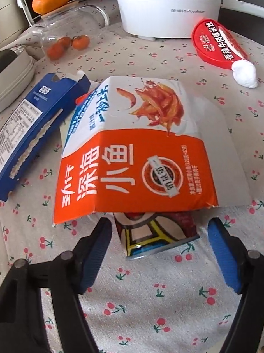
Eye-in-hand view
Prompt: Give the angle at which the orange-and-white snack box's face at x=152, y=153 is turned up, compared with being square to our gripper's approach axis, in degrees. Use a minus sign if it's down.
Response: 41

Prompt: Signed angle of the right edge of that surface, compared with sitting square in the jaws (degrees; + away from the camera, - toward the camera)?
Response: 11

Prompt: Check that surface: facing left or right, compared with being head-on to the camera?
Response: Right

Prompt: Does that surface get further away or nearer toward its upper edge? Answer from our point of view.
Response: Further away

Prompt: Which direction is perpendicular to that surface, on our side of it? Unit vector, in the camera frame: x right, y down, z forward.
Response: [0.07, -0.42, -0.90]

